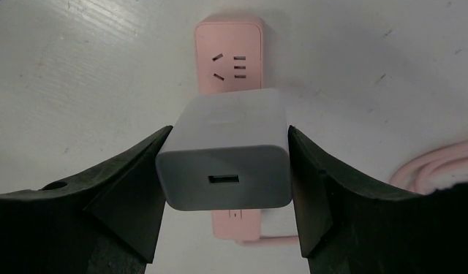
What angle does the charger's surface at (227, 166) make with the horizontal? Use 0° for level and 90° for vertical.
8 degrees
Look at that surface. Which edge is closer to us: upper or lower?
upper
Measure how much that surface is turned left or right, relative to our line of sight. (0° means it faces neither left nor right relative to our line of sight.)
8 degrees left
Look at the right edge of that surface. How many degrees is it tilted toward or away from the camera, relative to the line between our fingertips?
3 degrees toward
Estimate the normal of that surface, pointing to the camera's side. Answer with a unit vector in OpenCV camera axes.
[-0.09, 0.53, -0.85]
